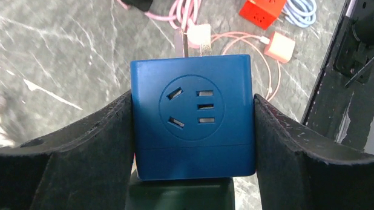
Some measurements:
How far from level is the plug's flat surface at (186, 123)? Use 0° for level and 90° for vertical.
12°
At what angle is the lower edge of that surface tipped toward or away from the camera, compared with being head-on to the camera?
Away by 6°
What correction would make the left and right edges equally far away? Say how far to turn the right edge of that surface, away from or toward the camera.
Turn it away from the camera by 5°
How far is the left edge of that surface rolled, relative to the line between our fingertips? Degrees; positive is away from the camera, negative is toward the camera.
1
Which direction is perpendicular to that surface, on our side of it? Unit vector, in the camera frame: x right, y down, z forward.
x=-0.09, y=0.04, z=-0.99
